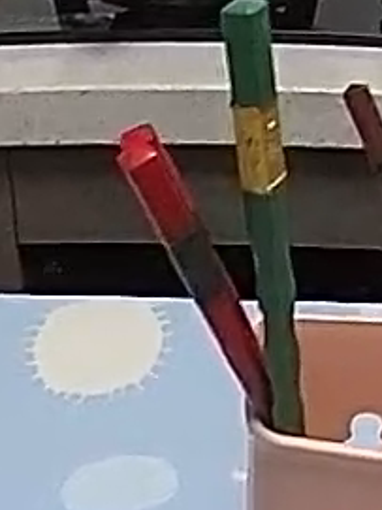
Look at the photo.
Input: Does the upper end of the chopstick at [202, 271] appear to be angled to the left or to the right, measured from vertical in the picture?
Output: Left
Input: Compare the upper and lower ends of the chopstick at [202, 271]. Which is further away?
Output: Lower
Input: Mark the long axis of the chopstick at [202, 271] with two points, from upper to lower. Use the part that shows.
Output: [130, 128] and [273, 415]
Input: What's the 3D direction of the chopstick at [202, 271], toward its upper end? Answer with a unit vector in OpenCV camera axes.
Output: [-0.37, -0.74, -0.56]
